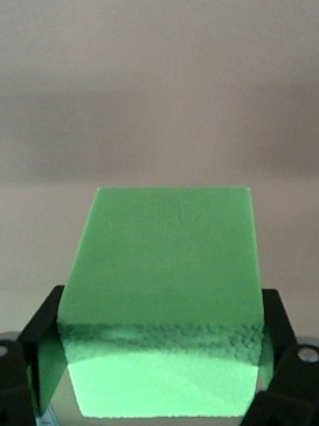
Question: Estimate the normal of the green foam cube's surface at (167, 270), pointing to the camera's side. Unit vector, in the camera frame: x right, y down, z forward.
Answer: x=-0.06, y=-0.71, z=-0.70

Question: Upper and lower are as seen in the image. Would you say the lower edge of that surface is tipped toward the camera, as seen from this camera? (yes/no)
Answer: Yes

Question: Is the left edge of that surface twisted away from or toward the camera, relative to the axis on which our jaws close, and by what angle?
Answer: Toward the camera by 1°

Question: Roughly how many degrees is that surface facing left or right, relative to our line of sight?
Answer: Left by 3°

